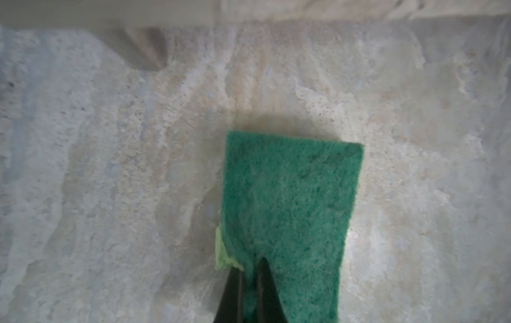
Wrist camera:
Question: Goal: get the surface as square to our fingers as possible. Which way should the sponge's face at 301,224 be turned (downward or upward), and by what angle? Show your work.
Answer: Normal (right, down, forward): (0.17, 0.12, -0.98)
Fingers: (-0.05, -0.43, 0.90)
Result: Turn it 18 degrees down.

